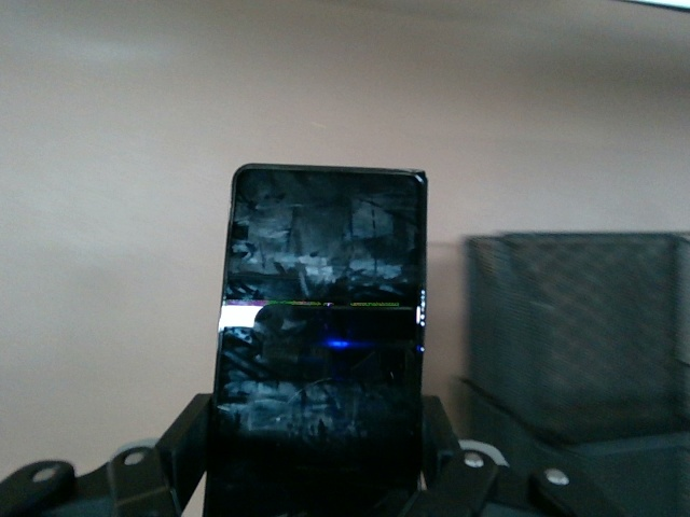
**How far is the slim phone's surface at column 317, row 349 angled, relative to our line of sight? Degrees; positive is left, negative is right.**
5

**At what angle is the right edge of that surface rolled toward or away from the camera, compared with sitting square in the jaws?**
Toward by 2°

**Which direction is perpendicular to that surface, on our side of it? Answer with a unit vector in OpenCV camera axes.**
(-0.03, -0.13, -0.99)

